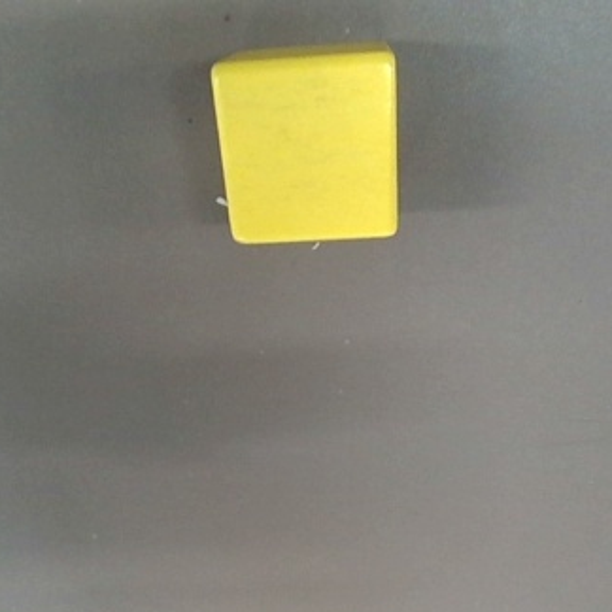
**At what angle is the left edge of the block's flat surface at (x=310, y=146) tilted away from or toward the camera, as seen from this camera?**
away from the camera by 4 degrees

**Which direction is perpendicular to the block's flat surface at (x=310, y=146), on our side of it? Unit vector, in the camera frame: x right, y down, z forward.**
(-0.08, 0.33, -0.94)

